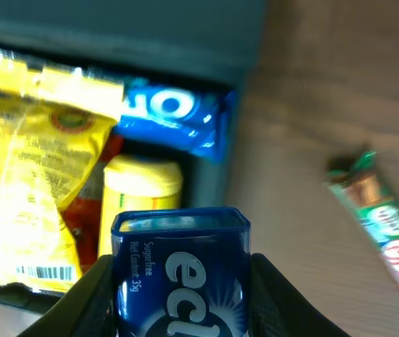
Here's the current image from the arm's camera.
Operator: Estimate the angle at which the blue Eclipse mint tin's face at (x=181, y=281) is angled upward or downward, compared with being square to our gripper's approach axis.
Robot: up by 22 deg
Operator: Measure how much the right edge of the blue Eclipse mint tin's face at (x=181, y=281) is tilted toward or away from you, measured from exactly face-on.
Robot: away by 2 deg
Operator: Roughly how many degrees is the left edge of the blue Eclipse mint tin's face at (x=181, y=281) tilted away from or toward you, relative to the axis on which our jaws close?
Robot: toward by 2 deg
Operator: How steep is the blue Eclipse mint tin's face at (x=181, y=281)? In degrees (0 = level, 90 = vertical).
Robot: 12 deg
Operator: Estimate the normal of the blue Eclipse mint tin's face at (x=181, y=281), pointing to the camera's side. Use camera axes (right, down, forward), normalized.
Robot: [0.10, 0.05, -0.99]
